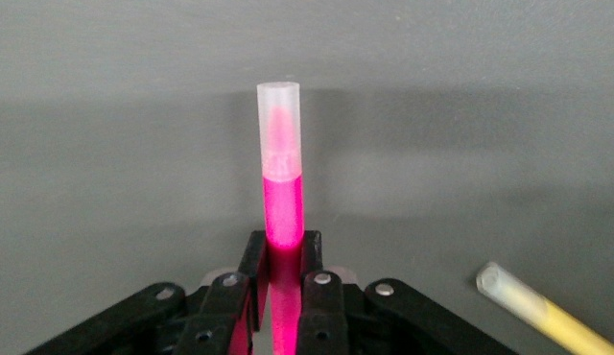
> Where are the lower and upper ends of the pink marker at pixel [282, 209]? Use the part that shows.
[287, 354] and [277, 82]
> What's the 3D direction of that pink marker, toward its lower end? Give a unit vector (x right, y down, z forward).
(0.02, 0.95, 0.30)
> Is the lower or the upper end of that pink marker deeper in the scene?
Lower
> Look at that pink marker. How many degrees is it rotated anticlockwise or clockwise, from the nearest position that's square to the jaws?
0°
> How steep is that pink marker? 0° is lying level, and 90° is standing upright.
5°
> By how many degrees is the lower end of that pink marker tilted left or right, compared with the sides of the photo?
2° right
